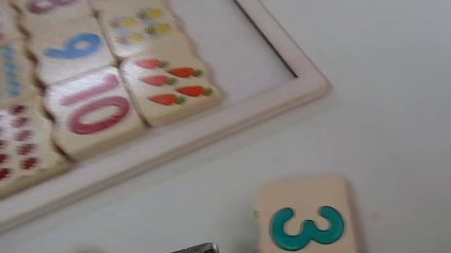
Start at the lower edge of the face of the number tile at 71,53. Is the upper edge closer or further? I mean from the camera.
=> further
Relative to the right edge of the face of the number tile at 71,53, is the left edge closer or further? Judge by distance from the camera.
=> further
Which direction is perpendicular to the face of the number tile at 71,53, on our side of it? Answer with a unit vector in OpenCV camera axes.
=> (-0.21, -0.67, -0.71)
